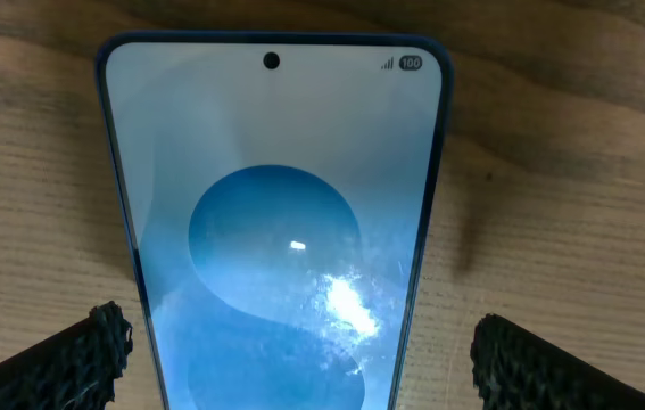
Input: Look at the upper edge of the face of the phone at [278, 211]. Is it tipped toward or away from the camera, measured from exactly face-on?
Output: Toward
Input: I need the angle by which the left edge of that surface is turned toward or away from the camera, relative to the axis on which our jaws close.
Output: Away by 1 degree
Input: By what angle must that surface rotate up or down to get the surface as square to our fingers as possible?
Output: Turn it down by 2 degrees
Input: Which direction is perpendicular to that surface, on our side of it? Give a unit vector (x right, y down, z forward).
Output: x=0.04, y=0.40, z=-0.91
